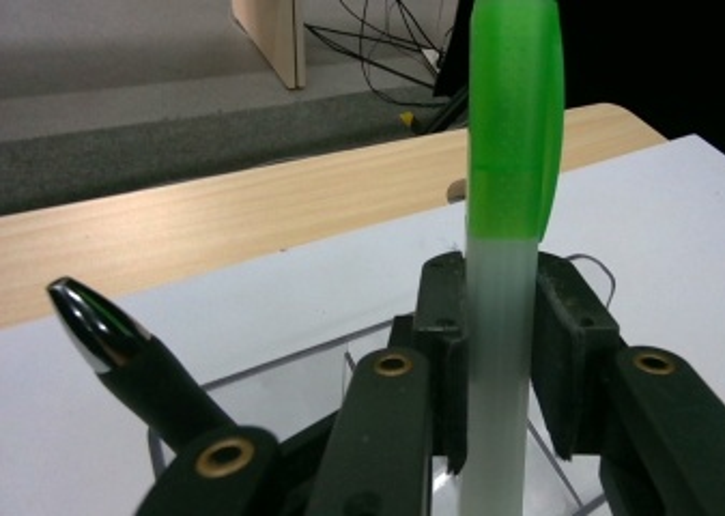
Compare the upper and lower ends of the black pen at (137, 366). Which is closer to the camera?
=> upper
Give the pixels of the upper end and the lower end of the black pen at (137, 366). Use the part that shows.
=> (55, 281) and (211, 444)
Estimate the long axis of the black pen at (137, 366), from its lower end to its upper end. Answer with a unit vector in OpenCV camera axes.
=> (-0.41, -0.81, -0.43)
